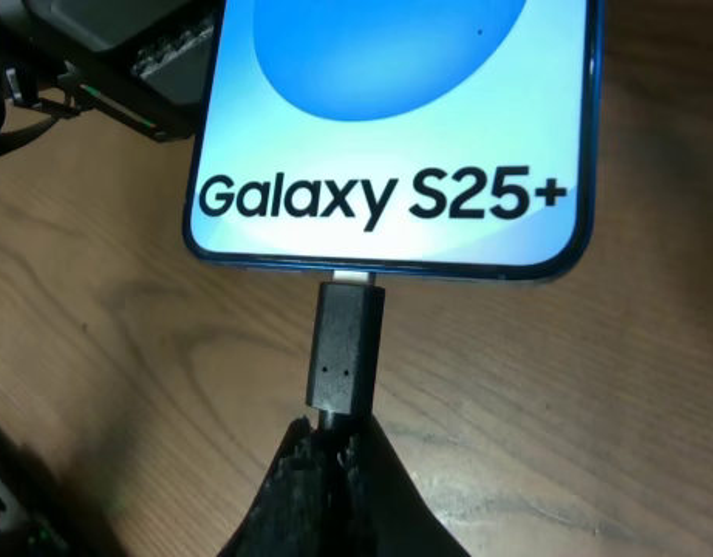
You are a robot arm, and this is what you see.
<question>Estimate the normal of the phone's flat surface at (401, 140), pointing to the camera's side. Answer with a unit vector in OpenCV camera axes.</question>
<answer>(-0.32, -0.12, -0.94)</answer>
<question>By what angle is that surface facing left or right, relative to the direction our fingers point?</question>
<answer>left by 26°</answer>
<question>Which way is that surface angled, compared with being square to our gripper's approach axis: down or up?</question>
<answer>up</answer>
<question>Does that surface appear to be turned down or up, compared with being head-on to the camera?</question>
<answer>up</answer>
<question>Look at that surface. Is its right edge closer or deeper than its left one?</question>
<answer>closer</answer>
